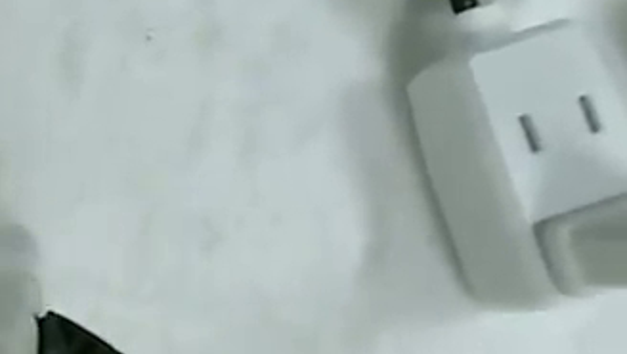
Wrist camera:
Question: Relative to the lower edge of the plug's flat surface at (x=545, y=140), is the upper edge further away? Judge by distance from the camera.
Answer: yes

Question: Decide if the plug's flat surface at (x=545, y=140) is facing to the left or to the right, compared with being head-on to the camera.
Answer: to the right

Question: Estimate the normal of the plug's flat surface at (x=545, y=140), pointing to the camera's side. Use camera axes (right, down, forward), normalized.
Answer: [0.37, -0.10, -0.92]

